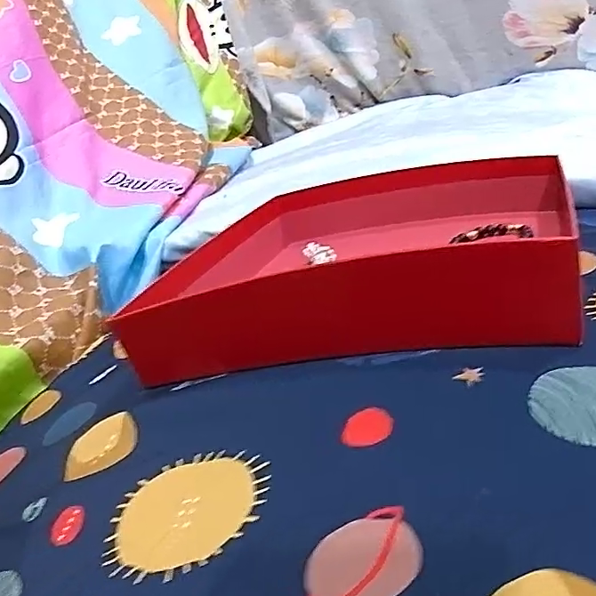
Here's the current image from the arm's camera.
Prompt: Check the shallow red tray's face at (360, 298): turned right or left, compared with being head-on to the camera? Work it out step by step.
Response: Normal (right, down, forward): (-0.34, 0.44, -0.83)
Result: Left

